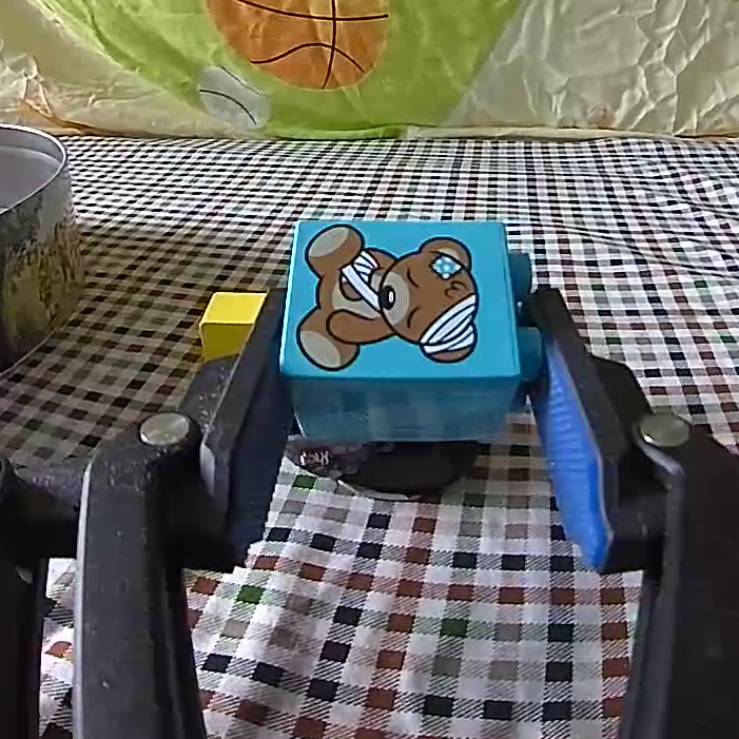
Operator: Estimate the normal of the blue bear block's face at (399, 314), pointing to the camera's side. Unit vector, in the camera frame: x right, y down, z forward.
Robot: [-0.06, -0.43, -0.90]
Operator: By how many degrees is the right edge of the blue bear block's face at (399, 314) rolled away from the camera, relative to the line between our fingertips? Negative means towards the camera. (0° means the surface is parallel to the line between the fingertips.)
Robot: -1
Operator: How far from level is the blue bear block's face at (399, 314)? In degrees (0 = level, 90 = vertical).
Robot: 29°
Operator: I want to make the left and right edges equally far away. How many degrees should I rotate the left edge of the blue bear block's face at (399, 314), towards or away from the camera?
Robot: turn it towards the camera by 2°
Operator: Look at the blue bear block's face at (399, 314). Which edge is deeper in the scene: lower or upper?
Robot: upper
